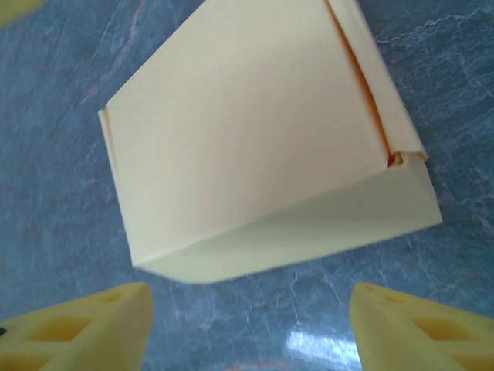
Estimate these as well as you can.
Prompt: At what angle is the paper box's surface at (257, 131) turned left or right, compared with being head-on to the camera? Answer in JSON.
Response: {"direction": "left", "degrees": 35}

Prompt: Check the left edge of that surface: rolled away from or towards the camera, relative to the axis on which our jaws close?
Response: Away.

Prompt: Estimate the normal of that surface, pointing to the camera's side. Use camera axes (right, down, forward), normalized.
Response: x=-0.60, y=-0.02, z=-0.80

